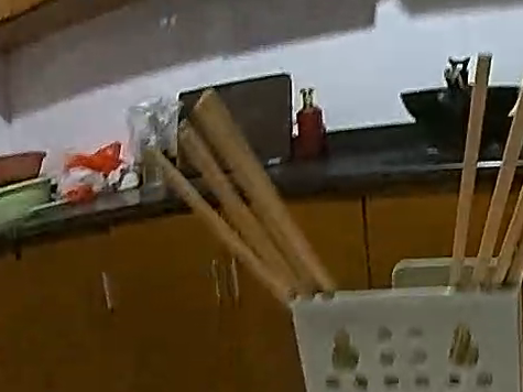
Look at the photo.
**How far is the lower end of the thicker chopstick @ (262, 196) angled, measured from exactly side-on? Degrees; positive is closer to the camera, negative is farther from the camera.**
-17

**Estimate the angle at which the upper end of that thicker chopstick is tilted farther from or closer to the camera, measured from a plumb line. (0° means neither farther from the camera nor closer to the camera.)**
14 degrees closer

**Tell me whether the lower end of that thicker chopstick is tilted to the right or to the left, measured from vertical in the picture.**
right

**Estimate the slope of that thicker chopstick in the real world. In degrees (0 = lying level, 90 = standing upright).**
60 degrees

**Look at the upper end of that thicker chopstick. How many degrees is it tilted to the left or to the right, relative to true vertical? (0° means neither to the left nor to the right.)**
28 degrees left

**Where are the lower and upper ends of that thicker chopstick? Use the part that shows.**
(331, 293) and (196, 98)

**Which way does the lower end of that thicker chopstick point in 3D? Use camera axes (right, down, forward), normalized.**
[0.56, 0.78, 0.28]

